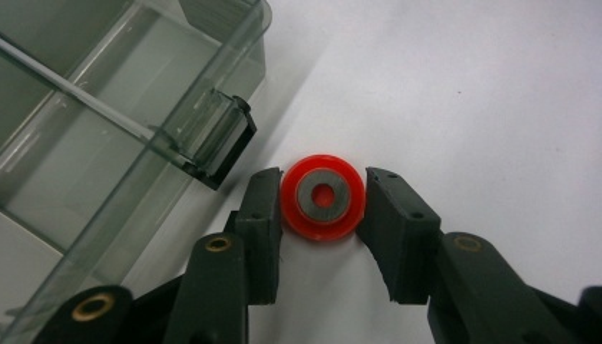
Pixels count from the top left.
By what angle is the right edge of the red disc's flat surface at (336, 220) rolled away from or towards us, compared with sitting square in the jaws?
Towards by 1 degree.

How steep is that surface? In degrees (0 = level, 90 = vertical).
9 degrees.

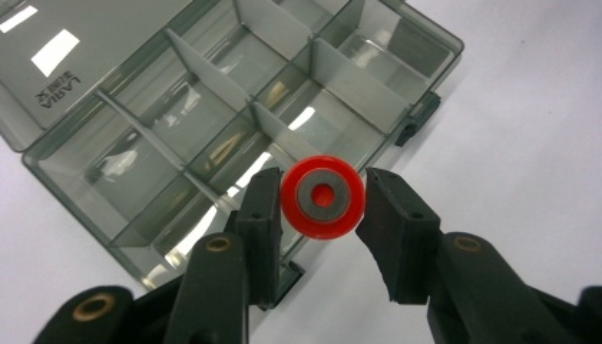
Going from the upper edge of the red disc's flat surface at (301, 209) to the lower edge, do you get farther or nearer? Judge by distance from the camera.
Farther.

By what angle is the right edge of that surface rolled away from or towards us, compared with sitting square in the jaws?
Towards by 4 degrees.

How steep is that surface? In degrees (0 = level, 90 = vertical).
20 degrees.

